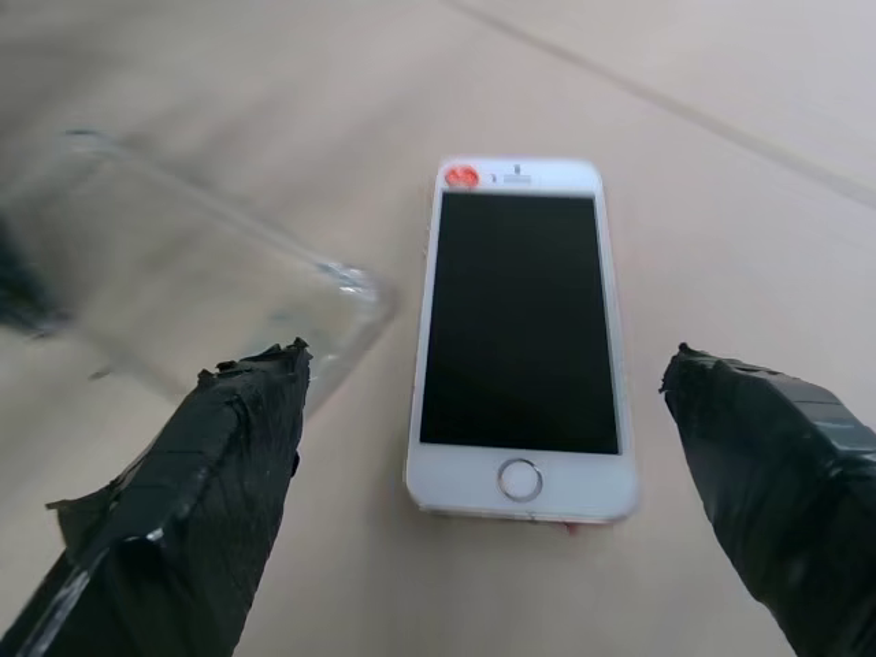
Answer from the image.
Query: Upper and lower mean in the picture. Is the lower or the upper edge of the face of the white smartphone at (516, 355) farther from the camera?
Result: the upper edge
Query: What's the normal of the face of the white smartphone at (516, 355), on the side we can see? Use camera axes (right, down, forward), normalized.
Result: [0.00, -0.50, -0.86]
